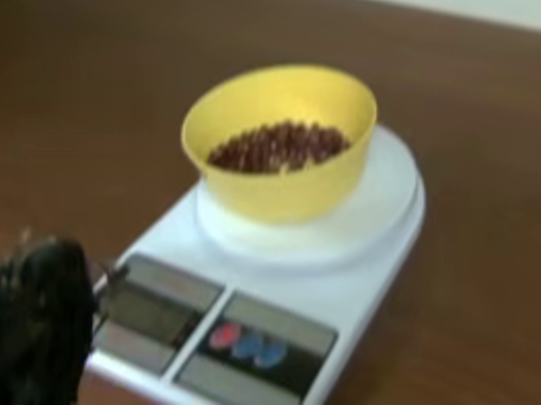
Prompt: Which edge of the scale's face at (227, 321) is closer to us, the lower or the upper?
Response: lower

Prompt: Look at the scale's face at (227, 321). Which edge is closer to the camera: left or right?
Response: right

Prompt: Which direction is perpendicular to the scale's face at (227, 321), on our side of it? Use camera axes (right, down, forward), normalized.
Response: x=-0.18, y=-0.67, z=-0.72

